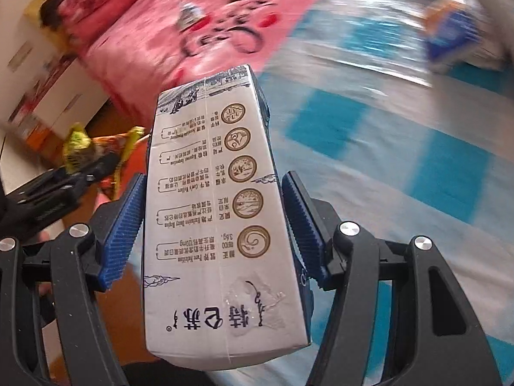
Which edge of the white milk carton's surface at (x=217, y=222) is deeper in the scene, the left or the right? Left.
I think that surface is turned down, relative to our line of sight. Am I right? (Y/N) N
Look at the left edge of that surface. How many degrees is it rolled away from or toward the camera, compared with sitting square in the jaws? 20° away.
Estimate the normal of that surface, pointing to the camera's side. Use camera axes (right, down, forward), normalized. [-0.21, -0.34, -0.91]
